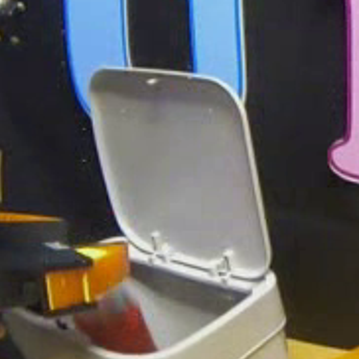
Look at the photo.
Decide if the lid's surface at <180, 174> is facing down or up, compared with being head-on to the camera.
Down
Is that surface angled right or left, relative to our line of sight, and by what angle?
Left by 45 deg
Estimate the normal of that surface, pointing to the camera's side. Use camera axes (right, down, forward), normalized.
[-0.67, 0.33, -0.66]
